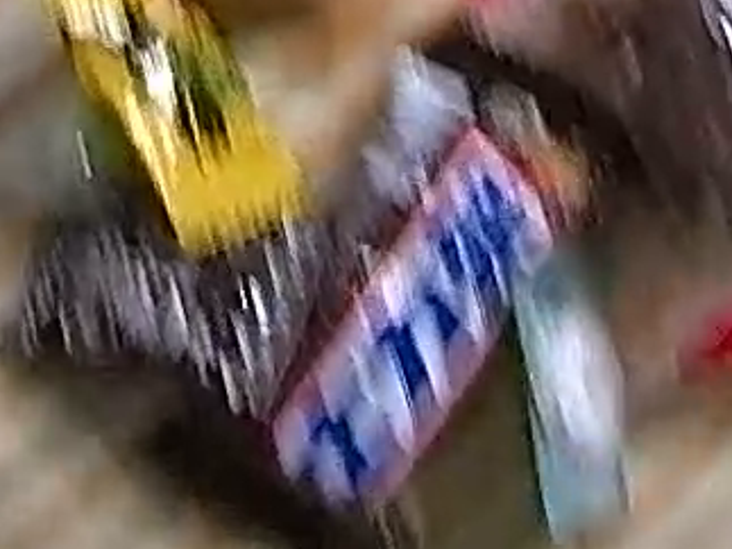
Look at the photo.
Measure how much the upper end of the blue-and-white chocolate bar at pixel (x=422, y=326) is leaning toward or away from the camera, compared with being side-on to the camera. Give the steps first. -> Ends: upper (x=523, y=149); lower (x=314, y=497)
Axis, lower to upper (right, down, forward): x=0.50, y=-0.86, z=0.10
Result: 5 degrees away
